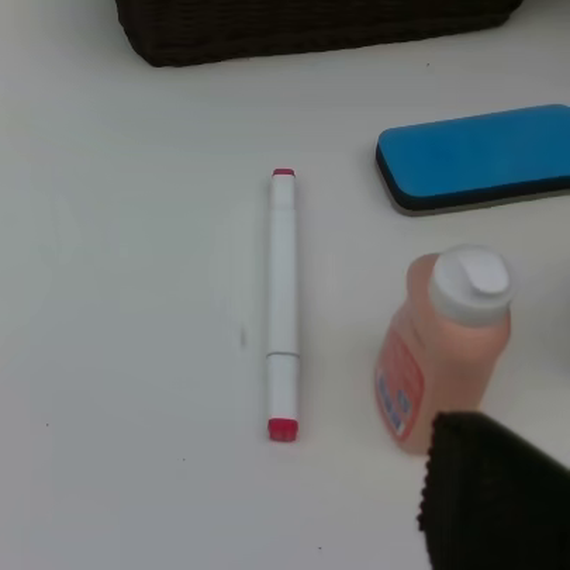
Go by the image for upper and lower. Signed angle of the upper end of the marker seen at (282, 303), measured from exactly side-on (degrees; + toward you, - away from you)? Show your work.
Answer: Ends: upper (283, 169); lower (281, 442)
Axis, lower to upper (right, down, forward): x=0.01, y=-0.80, z=0.59
Result: -36
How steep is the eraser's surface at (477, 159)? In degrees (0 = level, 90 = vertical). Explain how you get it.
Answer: Normal (right, down, forward): x=0.10, y=-0.56, z=-0.82
Up: x=0.09, y=-0.57, z=-0.82
Result: 1°
